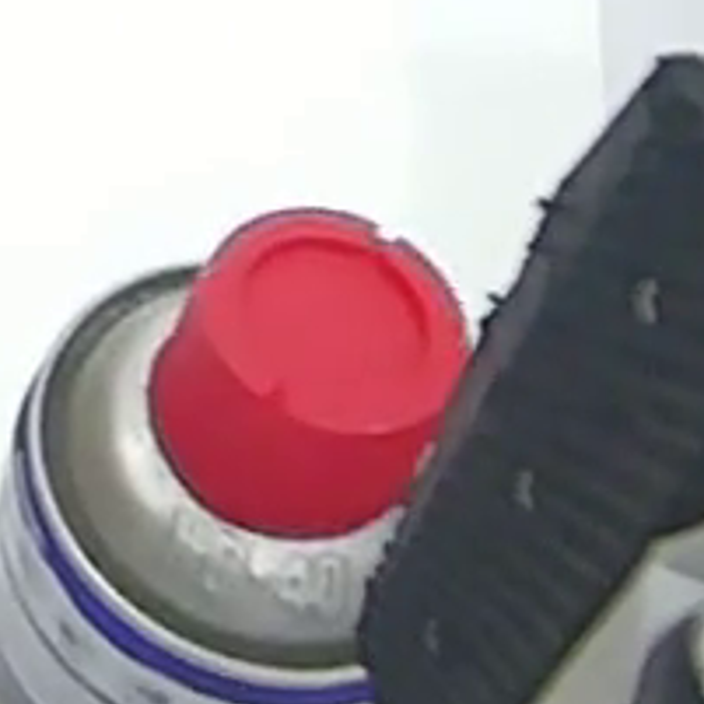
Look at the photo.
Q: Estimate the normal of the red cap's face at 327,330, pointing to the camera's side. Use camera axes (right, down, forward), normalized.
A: [0.25, -0.41, -0.88]
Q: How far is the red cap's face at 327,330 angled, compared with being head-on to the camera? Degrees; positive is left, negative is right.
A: -15
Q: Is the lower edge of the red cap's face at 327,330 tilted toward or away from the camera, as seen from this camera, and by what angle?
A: 26° toward
